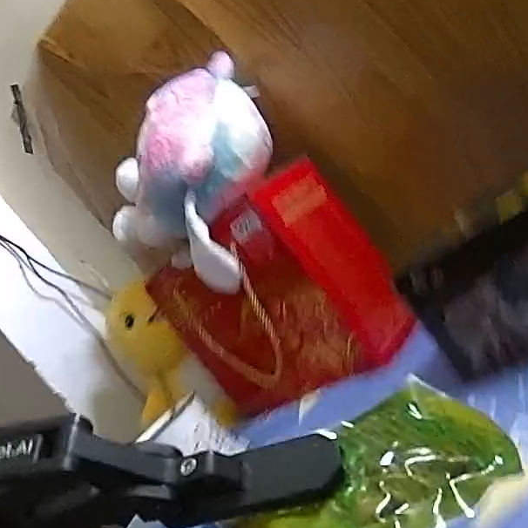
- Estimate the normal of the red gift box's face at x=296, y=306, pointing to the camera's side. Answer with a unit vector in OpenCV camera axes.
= x=-0.53, y=0.42, z=-0.74
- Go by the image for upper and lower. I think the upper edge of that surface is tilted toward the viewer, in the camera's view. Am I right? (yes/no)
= Yes.
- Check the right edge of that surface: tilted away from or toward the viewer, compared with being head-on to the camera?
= Toward.
